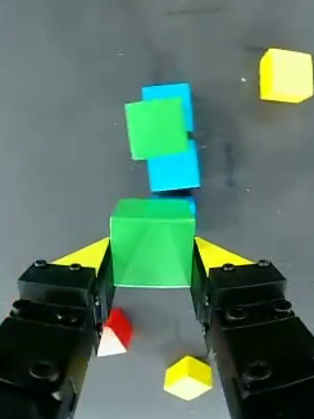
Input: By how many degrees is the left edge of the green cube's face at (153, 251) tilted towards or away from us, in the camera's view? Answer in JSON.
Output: {"direction": "away", "degrees": 1}
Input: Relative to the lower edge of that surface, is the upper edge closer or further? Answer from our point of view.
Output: closer
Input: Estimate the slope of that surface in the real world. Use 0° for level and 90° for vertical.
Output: 7 degrees
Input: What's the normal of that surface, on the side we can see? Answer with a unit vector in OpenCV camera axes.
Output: x=0.00, y=0.21, z=-0.98
